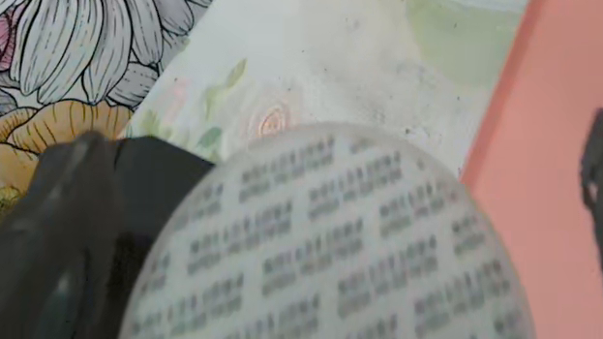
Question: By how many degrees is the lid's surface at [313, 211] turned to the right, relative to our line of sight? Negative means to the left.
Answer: -4

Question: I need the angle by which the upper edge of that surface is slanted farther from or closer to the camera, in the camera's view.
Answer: 18° farther.

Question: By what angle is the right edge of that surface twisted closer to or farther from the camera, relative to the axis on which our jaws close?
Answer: 1° closer.

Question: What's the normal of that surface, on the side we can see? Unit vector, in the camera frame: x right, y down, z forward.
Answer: x=-0.08, y=-0.36, z=-0.93

